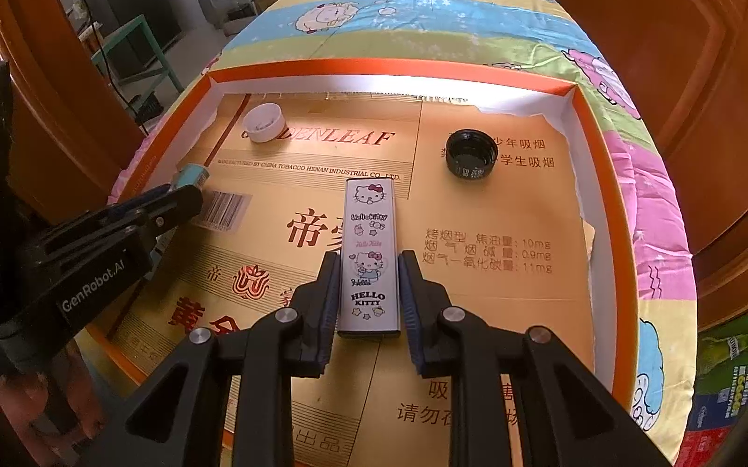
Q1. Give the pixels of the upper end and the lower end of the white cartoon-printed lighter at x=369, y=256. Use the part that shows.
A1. x=370, y=177 and x=368, y=334

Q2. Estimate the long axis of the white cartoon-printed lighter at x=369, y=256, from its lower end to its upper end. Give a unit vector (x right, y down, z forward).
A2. x=0.00, y=-0.89, z=0.46

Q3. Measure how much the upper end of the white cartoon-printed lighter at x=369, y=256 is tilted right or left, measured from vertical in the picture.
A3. 1 degree right

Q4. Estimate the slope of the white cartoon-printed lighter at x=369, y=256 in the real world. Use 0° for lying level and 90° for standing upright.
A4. 2 degrees

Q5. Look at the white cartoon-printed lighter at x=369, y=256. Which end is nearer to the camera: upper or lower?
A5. the lower end

